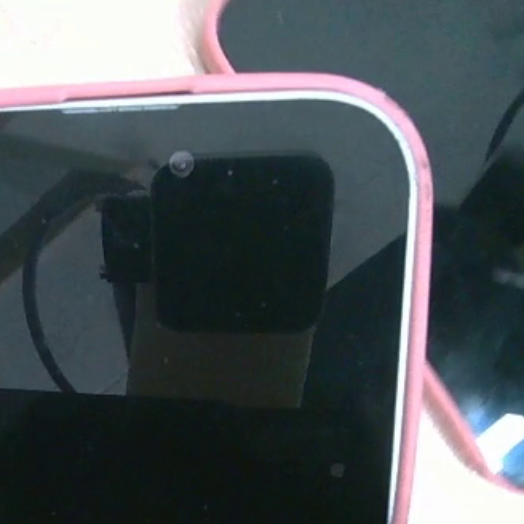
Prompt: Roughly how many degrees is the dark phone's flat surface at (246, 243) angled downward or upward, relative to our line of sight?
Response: down by 1 degree

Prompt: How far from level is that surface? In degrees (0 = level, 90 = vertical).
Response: 9 degrees

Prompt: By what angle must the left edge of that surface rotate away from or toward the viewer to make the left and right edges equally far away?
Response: turn it away from the viewer by 2 degrees

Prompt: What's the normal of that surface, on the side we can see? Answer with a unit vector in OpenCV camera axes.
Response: (0.07, 0.05, -1.00)

